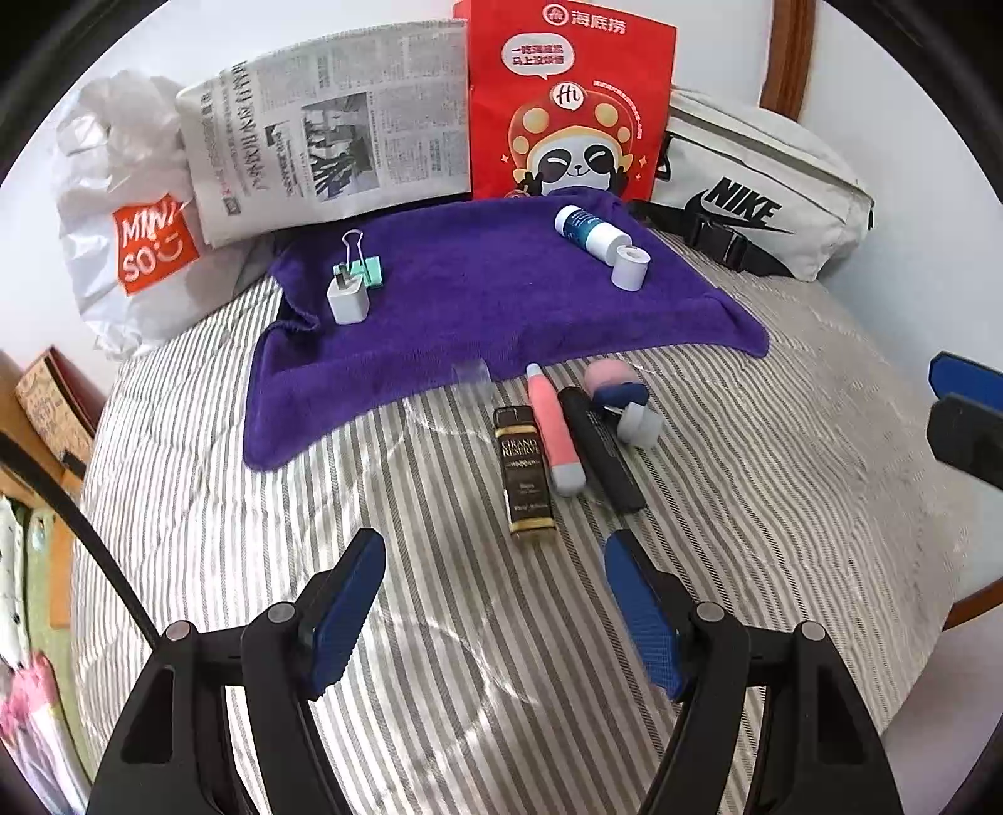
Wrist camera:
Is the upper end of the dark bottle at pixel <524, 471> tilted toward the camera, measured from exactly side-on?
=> No.
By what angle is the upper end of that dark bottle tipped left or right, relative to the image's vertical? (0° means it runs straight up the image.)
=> 10° left.
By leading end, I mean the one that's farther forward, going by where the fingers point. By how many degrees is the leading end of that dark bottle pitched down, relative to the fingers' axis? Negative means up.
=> -40
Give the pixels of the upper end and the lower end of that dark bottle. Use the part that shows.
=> <512, 405> and <535, 537>
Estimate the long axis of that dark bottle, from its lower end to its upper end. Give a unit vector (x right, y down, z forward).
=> x=-0.13, y=-0.78, z=0.61
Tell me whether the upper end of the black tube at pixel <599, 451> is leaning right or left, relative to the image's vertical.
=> Left.
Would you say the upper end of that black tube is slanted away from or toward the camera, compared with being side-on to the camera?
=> Away.
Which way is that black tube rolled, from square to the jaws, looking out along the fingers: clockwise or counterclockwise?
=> Counterclockwise.
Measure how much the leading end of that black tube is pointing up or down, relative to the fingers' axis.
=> 44° up.
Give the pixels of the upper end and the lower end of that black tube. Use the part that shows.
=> <564, 388> and <632, 514>
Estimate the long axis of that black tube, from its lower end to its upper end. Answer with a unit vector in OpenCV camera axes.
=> x=-0.35, y=-0.78, z=0.52
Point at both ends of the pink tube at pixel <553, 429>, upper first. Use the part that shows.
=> <531, 364> and <573, 495>
